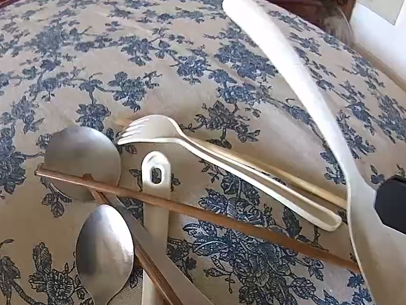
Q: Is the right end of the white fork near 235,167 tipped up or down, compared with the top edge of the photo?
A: down
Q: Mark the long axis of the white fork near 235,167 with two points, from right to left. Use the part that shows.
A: 337,230 and 127,116
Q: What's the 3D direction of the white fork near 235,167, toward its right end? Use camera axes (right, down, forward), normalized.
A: [0.89, 0.44, -0.08]
